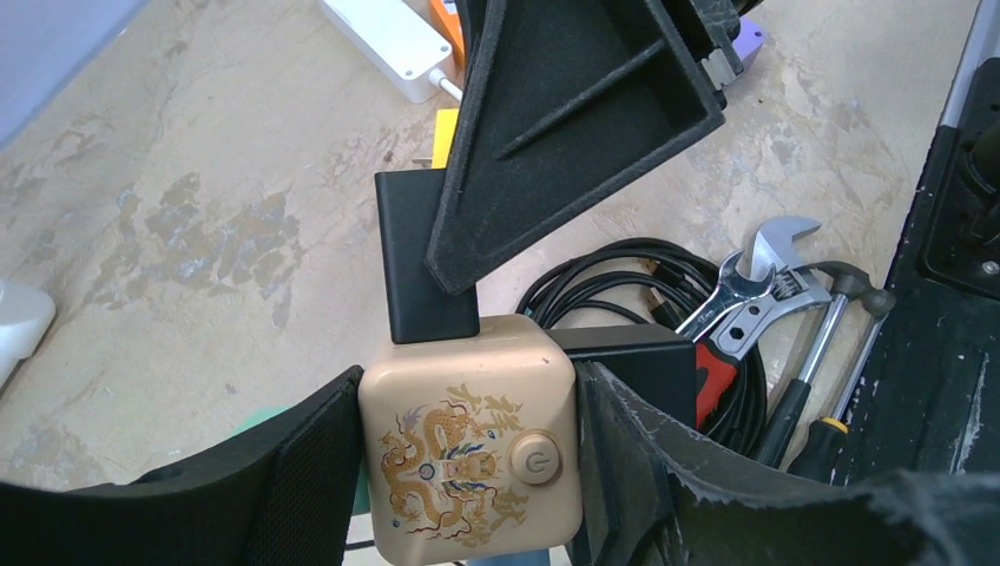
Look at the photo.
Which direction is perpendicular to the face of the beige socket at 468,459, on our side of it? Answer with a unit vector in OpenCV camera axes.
x=0.09, y=0.09, z=-0.99
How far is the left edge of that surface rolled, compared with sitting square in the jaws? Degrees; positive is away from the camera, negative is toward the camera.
-5
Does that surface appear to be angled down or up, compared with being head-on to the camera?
Down
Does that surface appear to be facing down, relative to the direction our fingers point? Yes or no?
No
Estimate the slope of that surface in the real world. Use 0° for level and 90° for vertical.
28 degrees
